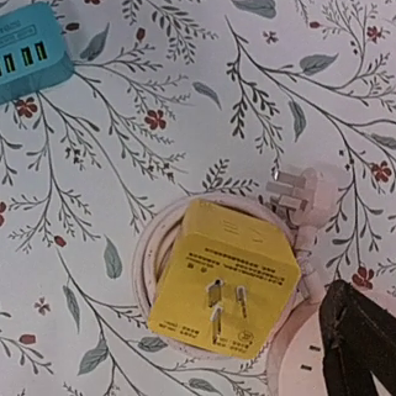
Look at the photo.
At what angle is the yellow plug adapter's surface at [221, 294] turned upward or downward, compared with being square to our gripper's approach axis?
24 degrees up

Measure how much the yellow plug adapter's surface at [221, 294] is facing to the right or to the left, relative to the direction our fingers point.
9 degrees left

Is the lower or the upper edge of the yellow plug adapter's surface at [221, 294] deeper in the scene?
lower

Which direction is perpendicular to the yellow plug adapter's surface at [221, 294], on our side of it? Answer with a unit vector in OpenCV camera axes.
(-0.01, 0.26, -0.97)

